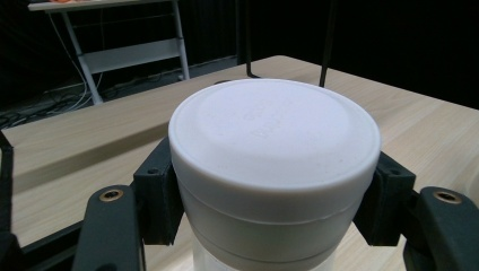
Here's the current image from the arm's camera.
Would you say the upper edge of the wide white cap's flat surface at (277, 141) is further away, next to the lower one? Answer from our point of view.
yep
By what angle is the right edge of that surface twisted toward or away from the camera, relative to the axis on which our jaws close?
away by 1°
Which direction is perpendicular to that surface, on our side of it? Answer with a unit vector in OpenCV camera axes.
[0.01, -0.77, -0.63]
